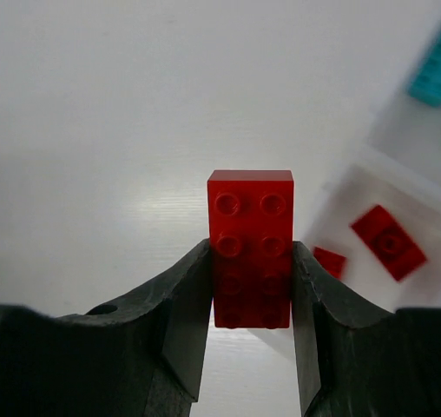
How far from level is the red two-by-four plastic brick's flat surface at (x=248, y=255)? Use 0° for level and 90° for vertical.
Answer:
21 degrees
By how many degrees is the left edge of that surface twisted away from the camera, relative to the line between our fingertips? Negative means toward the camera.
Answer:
1
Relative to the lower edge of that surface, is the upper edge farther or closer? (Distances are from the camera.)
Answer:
closer
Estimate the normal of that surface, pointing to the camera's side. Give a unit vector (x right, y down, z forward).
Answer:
[-0.15, 0.26, -0.95]
